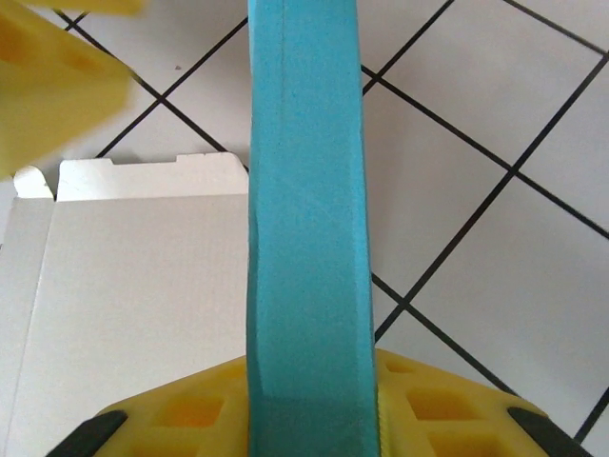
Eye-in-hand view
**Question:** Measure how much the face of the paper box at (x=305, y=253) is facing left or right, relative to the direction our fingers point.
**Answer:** Right by 3 degrees

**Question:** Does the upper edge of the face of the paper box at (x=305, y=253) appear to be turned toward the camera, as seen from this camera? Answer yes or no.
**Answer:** No

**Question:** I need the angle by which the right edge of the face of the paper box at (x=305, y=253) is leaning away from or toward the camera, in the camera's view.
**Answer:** Away by 2 degrees

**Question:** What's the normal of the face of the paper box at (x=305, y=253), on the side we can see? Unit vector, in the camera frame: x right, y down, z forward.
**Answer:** x=0.02, y=-0.29, z=-0.96

